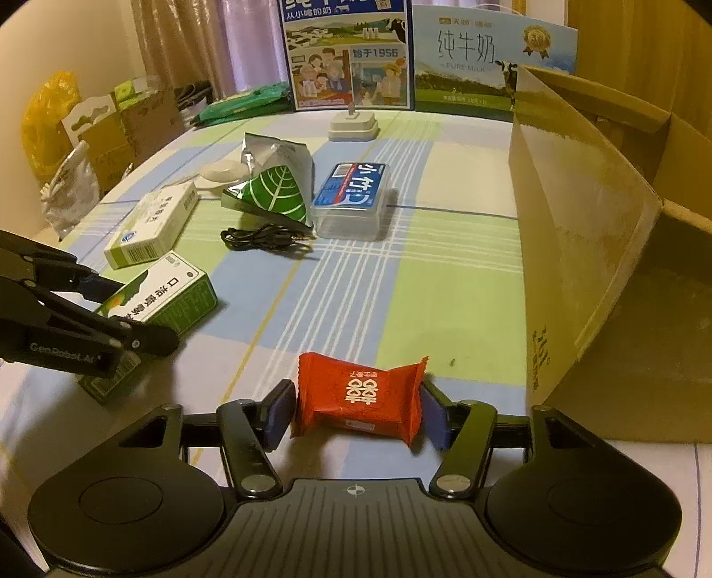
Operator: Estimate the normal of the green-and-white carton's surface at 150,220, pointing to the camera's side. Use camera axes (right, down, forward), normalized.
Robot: [-0.06, -0.72, -0.69]
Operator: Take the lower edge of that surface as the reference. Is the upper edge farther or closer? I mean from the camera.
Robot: farther
